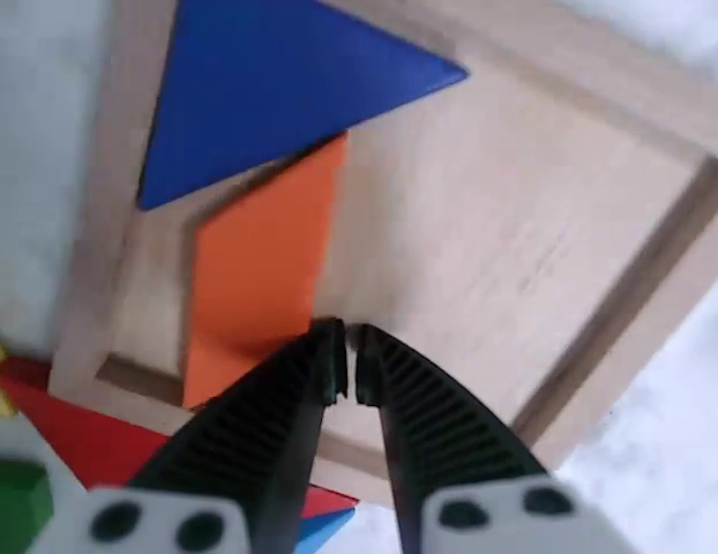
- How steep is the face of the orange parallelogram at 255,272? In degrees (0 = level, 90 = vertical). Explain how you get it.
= Normal (right, down, forward): [-0.05, 0.47, -0.88]
Up: [-0.06, 0.45, -0.89]
Result: 2°
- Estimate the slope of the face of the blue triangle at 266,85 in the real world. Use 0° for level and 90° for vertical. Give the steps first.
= Normal (right, down, forward): [-0.05, 0.46, -0.89]
Up: [-0.06, 0.45, -0.89]
Result: 1°
